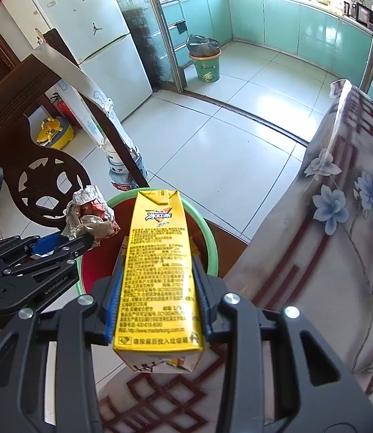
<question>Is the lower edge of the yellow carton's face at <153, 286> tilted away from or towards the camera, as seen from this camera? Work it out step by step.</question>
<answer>Normal (right, down, forward): (-0.01, -0.78, -0.62)
Result: towards</answer>
